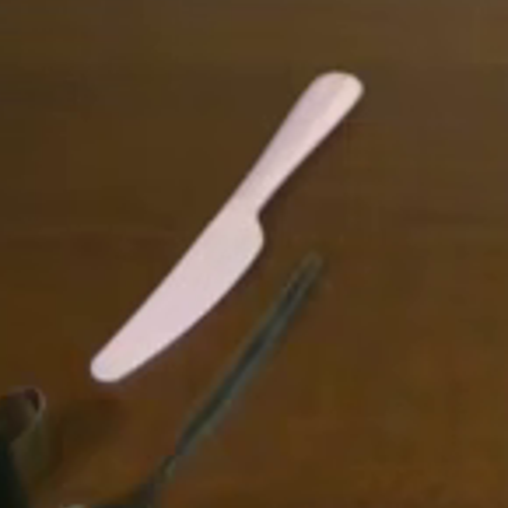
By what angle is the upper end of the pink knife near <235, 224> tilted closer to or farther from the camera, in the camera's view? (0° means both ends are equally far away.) 42 deg farther from the camera
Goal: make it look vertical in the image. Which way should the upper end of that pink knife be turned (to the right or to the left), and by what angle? Turn it 36 deg to the left
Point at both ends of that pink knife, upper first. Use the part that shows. <346, 72> and <115, 390>
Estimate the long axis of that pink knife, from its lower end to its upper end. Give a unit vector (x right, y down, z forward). [0.42, -0.64, 0.65]
